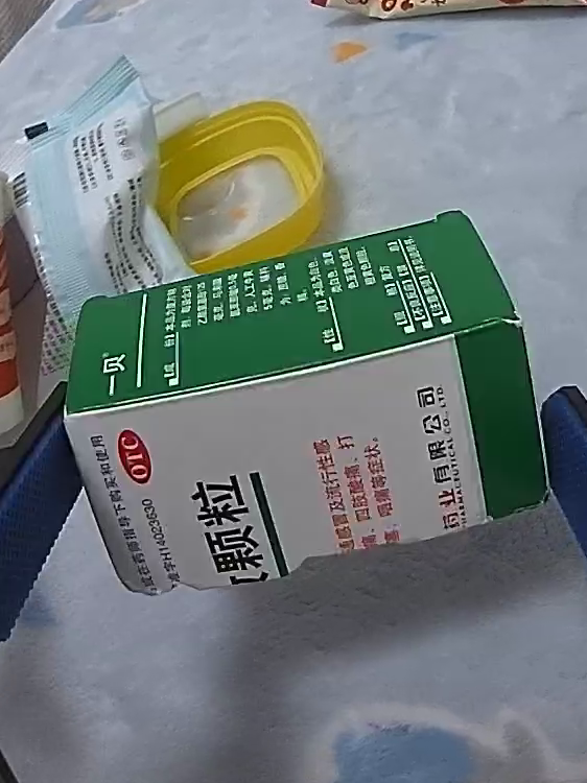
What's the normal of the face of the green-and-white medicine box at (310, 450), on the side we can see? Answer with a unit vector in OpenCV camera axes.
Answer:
[-0.02, 0.30, -0.95]
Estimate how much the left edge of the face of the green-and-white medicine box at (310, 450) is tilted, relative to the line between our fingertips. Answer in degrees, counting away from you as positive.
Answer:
-1
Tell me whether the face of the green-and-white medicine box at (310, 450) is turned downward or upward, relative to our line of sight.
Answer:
Down.
